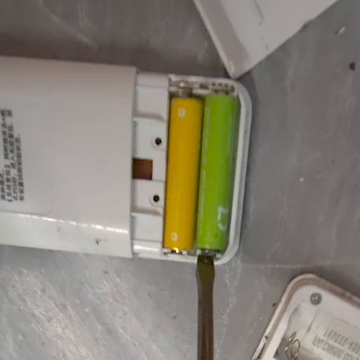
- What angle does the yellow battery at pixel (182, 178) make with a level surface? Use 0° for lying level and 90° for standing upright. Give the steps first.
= Ends: upper (187, 97); lower (177, 252)
Axis, lower to upper (right, down, forward): x=0.09, y=-1.00, z=0.03
Up: x=-0.14, y=-0.03, z=-0.99
Result: 1 deg
